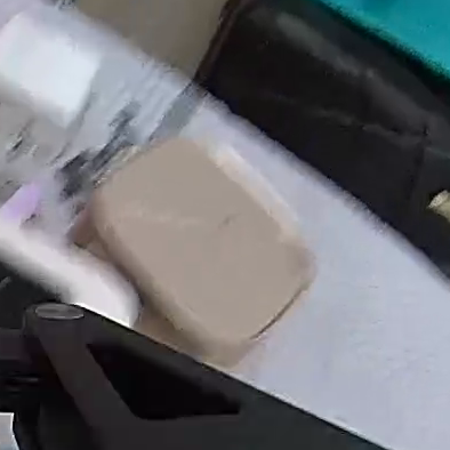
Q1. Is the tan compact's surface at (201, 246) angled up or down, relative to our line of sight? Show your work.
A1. Normal (right, down, forward): [0.50, -0.60, -0.62]
Result: Up.

